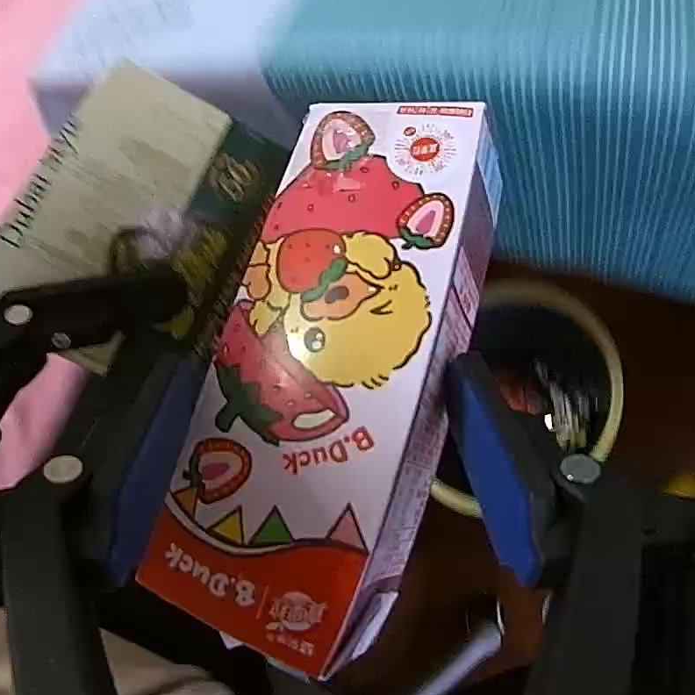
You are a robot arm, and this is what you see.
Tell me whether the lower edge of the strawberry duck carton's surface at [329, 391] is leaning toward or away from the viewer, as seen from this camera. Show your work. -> Normal (right, down, forward): [-0.31, -0.28, -0.91]
Result: toward
